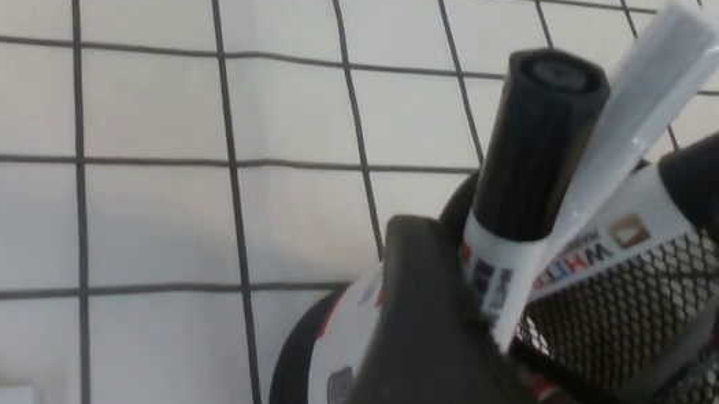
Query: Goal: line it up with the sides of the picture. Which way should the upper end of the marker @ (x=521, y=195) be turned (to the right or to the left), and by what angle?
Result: turn it left by 16 degrees
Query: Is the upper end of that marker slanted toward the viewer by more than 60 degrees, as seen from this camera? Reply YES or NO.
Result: NO
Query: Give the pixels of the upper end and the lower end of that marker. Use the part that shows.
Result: (x=563, y=52) and (x=479, y=341)
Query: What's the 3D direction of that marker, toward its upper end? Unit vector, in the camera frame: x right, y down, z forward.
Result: x=0.11, y=-0.75, z=-0.65
